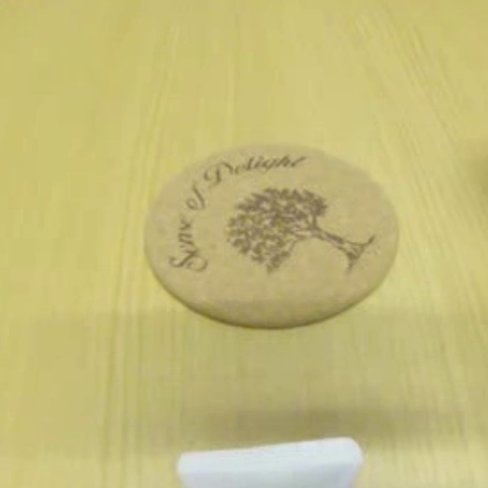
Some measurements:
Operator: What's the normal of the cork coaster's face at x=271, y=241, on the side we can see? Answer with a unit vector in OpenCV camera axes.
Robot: (-0.04, -0.63, -0.77)
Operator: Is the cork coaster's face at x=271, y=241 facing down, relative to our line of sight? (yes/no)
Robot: No
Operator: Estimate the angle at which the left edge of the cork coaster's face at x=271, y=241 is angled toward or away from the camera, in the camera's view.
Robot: 0°
